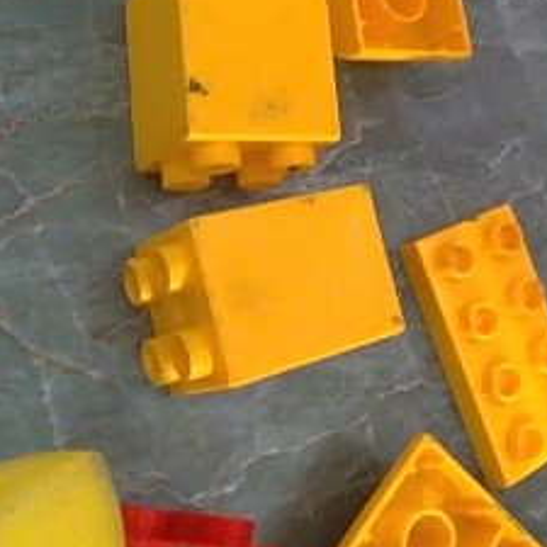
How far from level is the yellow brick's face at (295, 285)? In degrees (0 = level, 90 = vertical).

1 degree.

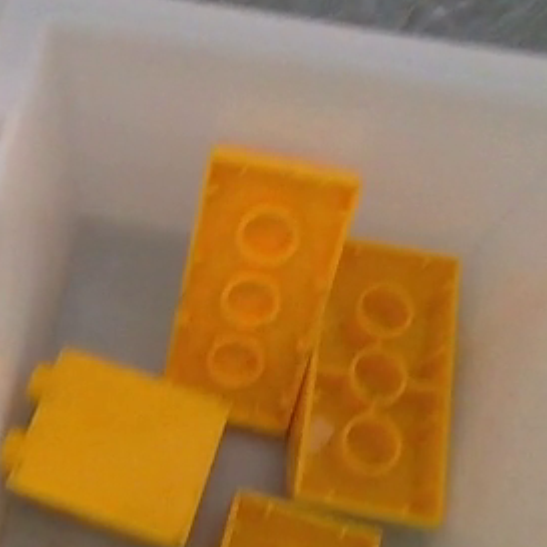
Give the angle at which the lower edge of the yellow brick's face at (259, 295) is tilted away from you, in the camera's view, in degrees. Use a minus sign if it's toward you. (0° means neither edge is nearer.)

23

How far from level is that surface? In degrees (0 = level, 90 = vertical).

47 degrees.

